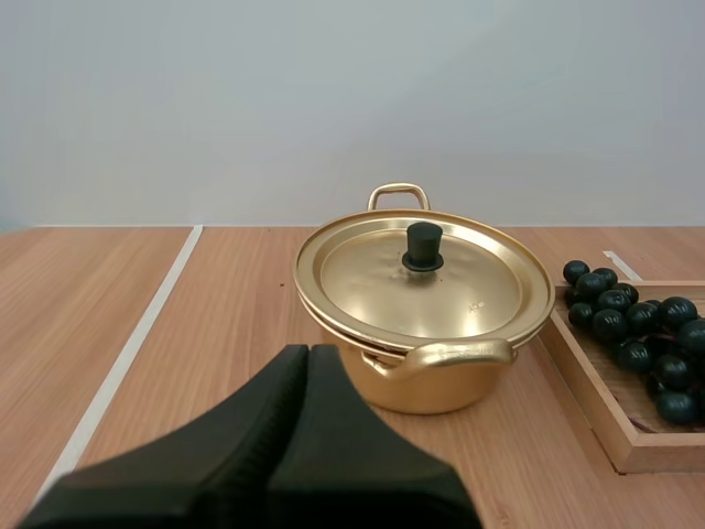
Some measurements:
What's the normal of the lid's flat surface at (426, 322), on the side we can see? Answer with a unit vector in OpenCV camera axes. x=0.02, y=-0.85, z=-0.53
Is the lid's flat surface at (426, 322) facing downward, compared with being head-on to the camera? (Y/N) N
